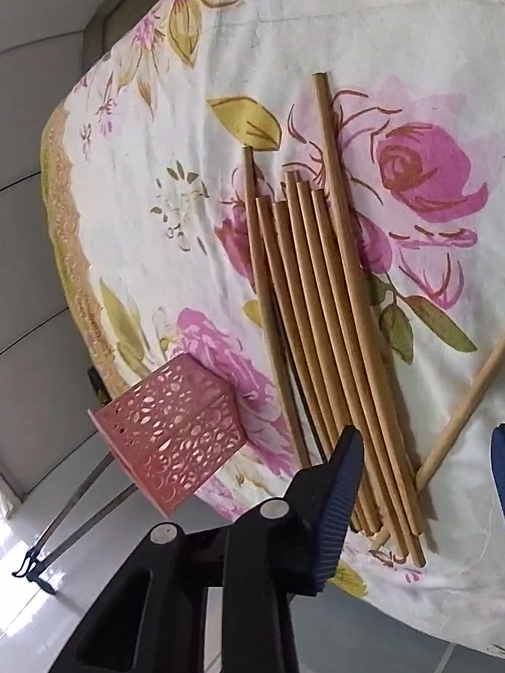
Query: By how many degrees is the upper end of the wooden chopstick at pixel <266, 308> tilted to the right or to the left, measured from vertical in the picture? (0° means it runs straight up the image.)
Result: To the left by 11°.
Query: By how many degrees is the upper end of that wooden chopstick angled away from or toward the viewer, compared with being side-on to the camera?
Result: Toward the viewer by 32°.
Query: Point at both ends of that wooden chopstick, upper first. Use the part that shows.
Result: <246, 146> and <306, 467>
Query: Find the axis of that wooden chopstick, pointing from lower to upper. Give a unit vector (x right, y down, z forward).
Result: (-0.21, -0.84, -0.50)
